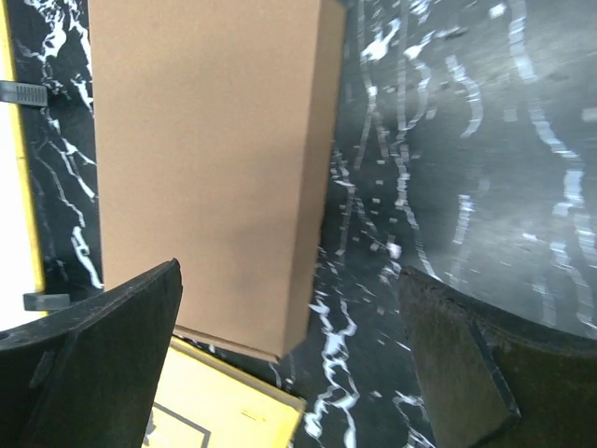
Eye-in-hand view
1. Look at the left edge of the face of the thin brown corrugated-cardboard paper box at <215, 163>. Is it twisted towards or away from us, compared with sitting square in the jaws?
away from us
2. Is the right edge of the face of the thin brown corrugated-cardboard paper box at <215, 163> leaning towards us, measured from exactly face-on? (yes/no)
yes
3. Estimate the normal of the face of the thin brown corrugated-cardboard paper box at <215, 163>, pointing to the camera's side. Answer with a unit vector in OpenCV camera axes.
[-0.31, 0.25, -0.92]
